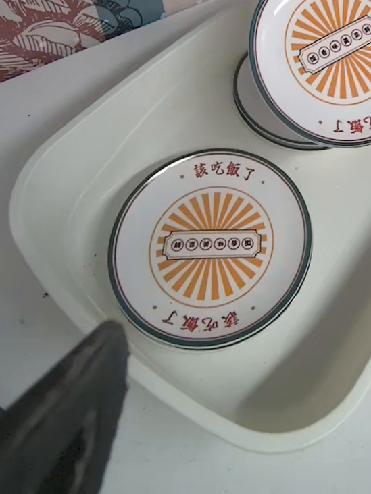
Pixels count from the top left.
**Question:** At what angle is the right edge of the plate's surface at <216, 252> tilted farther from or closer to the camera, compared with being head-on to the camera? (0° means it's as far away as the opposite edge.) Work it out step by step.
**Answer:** Normal (right, down, forward): x=-0.10, y=-0.43, z=-0.90
Result: closer to the camera by 3°

